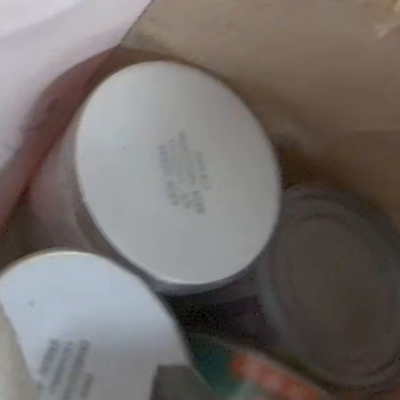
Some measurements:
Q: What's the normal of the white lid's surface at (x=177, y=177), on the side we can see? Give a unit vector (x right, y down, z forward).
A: (0.45, -0.22, -0.87)
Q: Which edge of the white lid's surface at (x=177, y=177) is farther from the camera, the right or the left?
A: The right edge.
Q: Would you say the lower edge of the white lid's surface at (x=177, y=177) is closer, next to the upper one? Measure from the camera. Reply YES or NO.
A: YES
